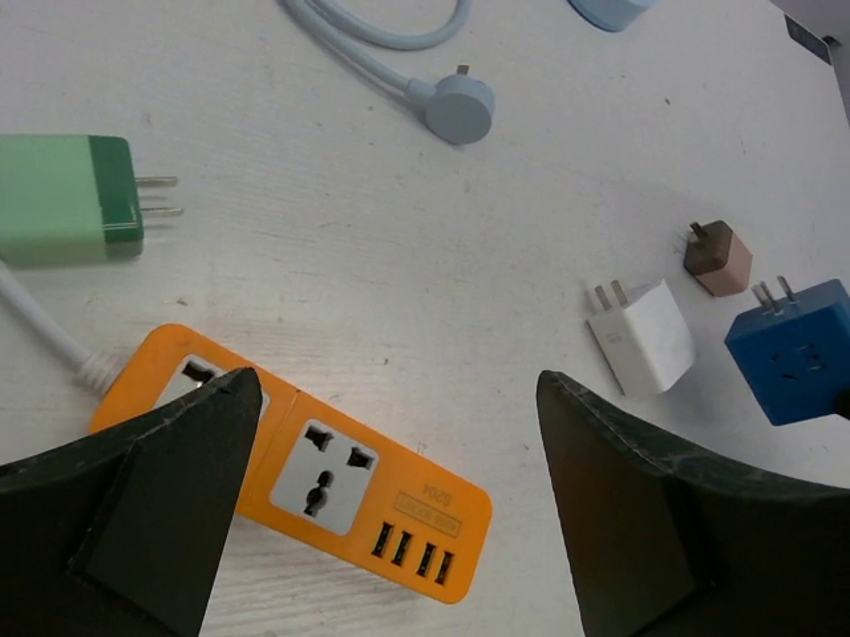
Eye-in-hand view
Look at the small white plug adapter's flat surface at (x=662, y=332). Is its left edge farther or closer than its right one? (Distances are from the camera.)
closer
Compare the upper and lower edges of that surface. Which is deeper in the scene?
upper
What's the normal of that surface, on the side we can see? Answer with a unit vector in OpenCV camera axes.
x=0.50, y=-0.22, z=-0.84
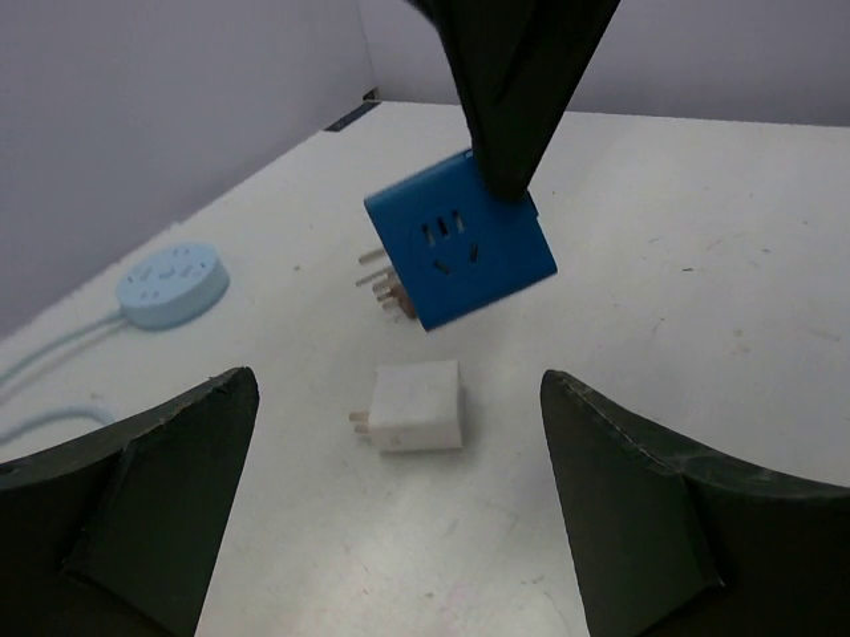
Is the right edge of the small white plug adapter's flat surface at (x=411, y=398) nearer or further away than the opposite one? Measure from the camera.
nearer
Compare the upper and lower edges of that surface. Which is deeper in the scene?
upper
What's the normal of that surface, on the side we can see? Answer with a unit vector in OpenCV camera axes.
x=-0.18, y=-0.72, z=-0.67
